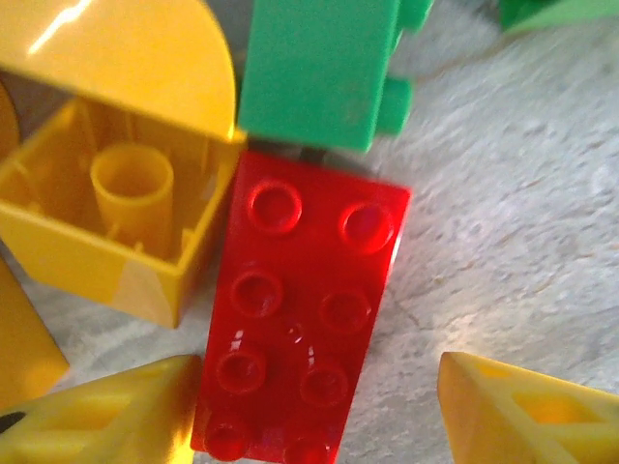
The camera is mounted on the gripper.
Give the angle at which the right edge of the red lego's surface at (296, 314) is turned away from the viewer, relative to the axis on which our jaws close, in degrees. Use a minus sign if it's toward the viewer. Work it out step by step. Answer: Normal (right, down, forward): (0.01, 0.25, -0.97)
Line between the fingertips: (1.00, 0.00, -0.03)
Result: 2
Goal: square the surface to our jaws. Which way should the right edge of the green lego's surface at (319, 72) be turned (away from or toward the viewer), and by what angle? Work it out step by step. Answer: Normal (right, down, forward): (0.02, 0.24, -0.97)
Line between the fingertips: (1.00, 0.00, -0.03)
Result: Turn it toward the viewer by 2 deg
